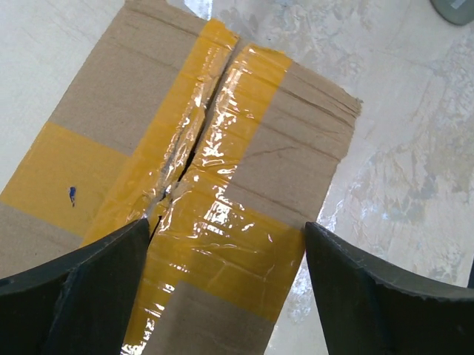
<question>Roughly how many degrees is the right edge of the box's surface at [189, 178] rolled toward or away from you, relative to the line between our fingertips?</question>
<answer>4 degrees away from me</answer>
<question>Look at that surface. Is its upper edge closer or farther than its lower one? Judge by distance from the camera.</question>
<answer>farther</answer>
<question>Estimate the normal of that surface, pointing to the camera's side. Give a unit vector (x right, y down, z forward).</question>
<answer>[0.07, -0.19, -0.98]</answer>
